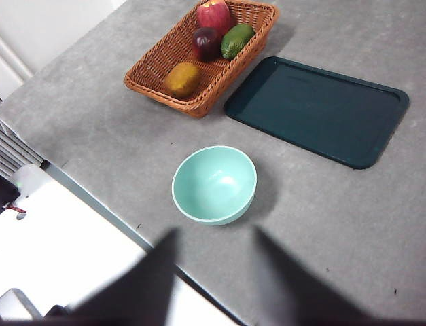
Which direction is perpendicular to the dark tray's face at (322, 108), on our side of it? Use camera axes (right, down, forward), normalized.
x=-0.23, y=-0.54, z=-0.81

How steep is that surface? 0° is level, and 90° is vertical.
0 degrees

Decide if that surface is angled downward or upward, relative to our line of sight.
Up

